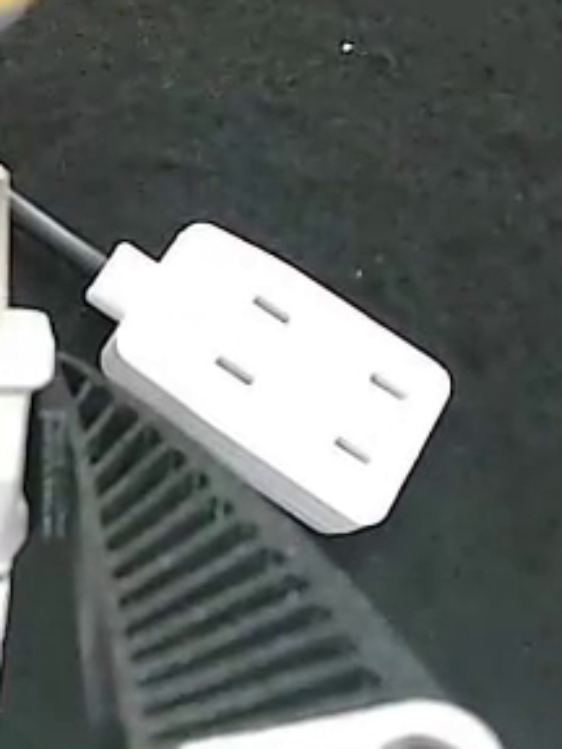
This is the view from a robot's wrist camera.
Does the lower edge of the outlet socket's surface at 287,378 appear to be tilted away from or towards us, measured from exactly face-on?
towards us
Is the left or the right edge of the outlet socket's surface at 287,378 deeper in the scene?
the right edge
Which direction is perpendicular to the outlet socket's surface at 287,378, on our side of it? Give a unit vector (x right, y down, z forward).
x=0.34, y=-0.25, z=-0.91
